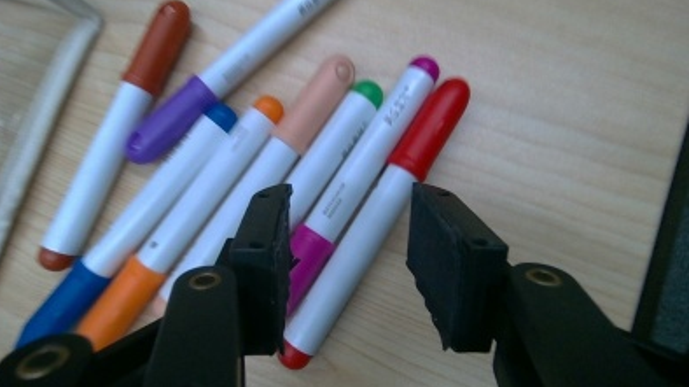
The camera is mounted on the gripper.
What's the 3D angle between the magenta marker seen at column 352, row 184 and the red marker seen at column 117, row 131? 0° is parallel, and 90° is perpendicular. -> 8 degrees
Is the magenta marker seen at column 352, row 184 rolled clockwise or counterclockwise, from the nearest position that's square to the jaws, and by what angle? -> 34 degrees CW
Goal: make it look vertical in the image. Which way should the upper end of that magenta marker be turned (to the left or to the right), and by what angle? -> turn it 31 degrees left
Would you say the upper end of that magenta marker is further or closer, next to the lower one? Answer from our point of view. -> further
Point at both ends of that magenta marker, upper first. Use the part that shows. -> column 429, row 57 and column 278, row 305
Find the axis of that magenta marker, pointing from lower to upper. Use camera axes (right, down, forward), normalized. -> [0.52, -0.85, 0.11]
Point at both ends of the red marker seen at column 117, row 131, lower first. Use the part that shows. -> column 48, row 269 and column 182, row 3
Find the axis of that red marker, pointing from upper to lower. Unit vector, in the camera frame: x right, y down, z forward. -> [-0.39, 0.91, -0.12]
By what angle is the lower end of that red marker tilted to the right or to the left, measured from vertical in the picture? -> 27 degrees left
